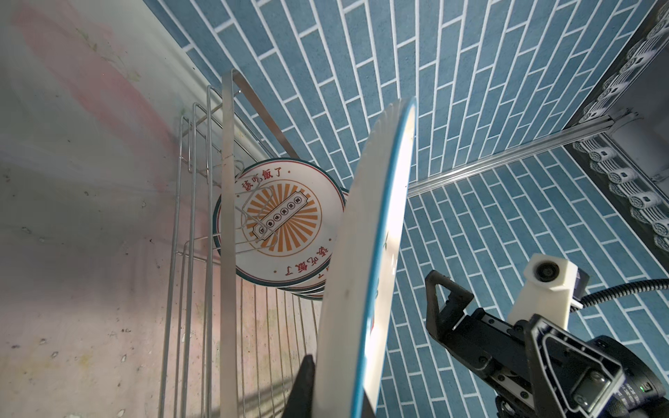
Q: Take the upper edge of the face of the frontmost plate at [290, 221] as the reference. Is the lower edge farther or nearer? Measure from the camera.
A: nearer
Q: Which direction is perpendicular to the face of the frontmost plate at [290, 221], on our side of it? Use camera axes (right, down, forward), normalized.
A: (0.06, -0.46, -0.89)
